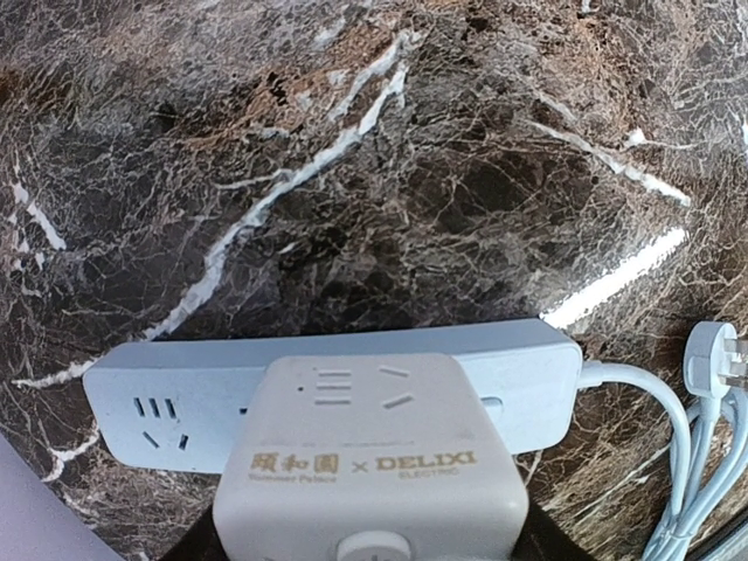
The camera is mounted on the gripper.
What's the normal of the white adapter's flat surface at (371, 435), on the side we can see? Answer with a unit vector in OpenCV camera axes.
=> x=0.00, y=-0.96, z=-0.28
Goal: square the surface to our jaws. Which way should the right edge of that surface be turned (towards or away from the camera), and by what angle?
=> turn it 1 degree towards the camera
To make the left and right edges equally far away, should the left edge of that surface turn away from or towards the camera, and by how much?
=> 0 degrees
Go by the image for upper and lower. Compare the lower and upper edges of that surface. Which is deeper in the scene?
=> upper
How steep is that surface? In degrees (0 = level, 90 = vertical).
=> 89 degrees
